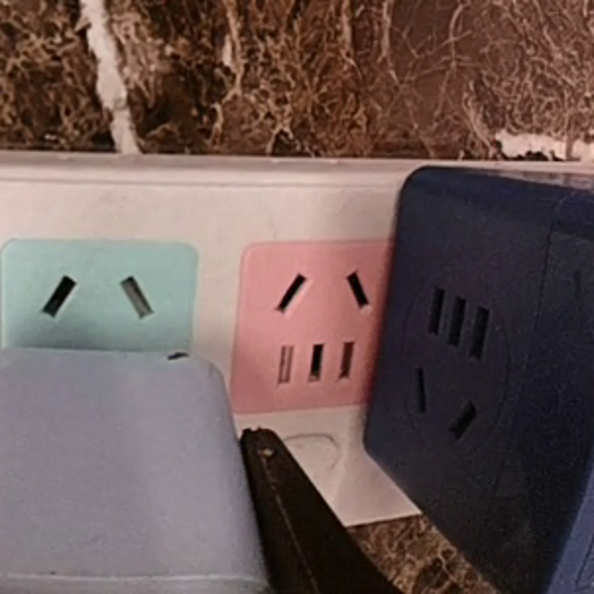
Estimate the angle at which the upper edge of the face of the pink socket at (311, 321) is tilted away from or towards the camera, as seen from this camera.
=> Towards by 22 deg
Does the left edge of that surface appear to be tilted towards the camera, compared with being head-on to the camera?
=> Yes
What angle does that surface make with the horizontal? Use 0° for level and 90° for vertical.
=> 1 deg
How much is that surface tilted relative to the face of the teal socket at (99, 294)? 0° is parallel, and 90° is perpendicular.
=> 1 deg
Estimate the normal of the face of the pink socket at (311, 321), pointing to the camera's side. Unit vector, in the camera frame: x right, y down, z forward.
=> [0.36, 0.32, -0.88]
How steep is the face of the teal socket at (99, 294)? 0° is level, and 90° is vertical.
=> 0 deg
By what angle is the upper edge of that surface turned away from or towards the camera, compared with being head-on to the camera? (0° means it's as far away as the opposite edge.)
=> Towards by 17 deg
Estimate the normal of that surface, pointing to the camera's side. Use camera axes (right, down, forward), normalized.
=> [0.35, 0.30, -0.89]
